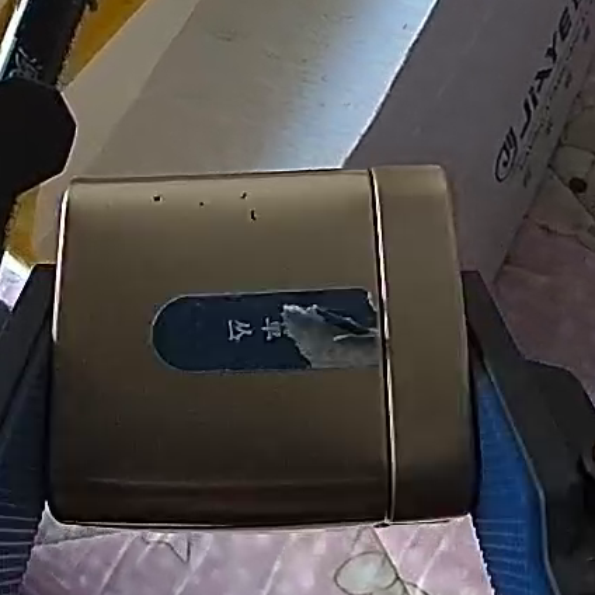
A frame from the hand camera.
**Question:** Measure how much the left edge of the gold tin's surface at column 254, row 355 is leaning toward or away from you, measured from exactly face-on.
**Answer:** 5° away

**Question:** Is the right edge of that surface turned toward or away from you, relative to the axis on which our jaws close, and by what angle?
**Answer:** 5° toward

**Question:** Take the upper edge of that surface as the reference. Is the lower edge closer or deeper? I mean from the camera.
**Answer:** closer

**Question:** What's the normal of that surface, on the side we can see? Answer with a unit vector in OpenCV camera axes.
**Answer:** [-0.04, -0.28, -0.96]

